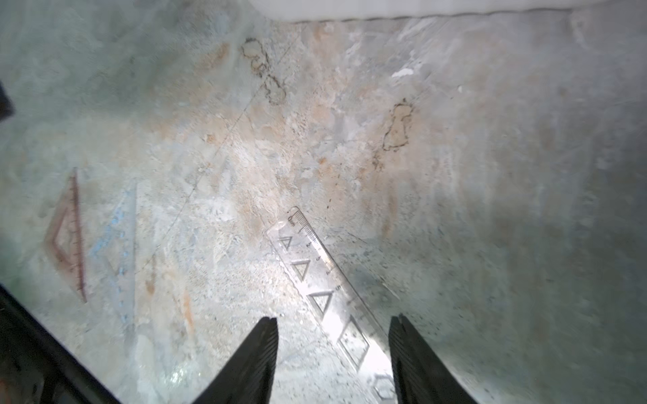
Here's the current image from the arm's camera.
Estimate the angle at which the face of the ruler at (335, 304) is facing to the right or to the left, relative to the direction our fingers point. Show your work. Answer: Normal (right, down, forward): [-0.30, -0.02, -0.95]
Fingers: [0.03, -0.46, 0.89]
Result: To the left by 18°.
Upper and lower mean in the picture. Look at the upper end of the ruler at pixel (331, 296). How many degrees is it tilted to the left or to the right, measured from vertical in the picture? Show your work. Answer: Ends: upper (280, 216); lower (398, 400)
Result: To the left by 33°.
